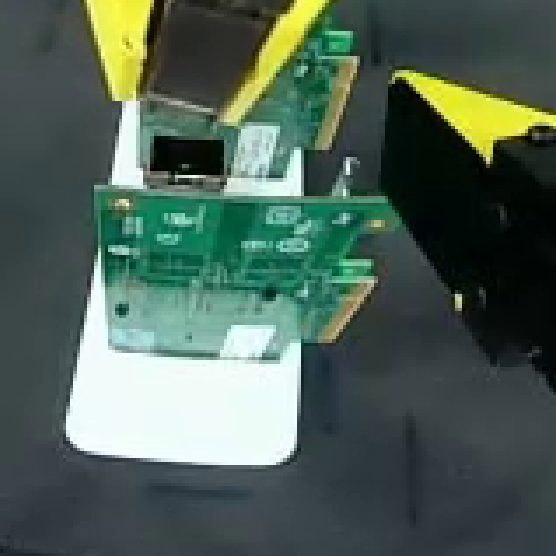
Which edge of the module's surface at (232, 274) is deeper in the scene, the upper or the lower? the lower edge
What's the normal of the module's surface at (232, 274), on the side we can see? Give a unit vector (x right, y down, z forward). (0.00, 0.93, -0.37)
